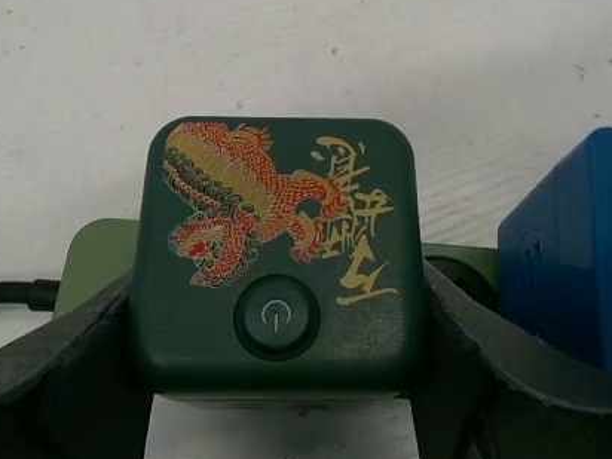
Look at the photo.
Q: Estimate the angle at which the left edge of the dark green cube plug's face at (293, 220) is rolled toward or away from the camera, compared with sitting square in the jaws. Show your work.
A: Normal (right, down, forward): x=0.01, y=-0.34, z=-0.94
Line between the fingertips: x=1.00, y=0.00, z=-0.01
Result: 1 deg toward the camera.
